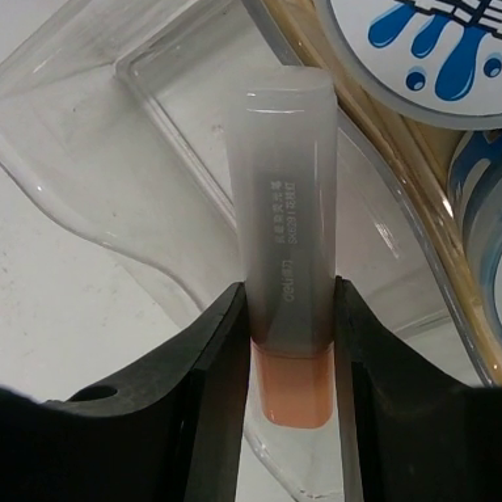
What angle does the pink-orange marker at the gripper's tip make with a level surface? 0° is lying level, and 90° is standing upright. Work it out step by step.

Ends: upper (280, 67); lower (294, 428)
Axis, lower to upper (right, down, forward): [-0.07, -0.81, -0.59]
Up: [-0.21, 0.47, -0.86]
Result: 8°

